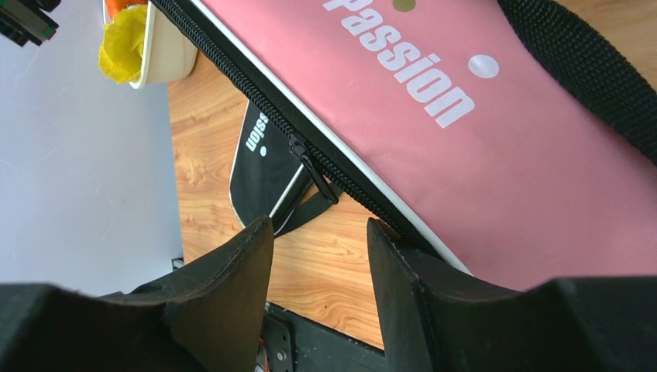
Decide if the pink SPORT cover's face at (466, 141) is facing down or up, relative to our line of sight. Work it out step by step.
Normal (right, down, forward): (0.16, -0.29, -0.94)
Result: Up
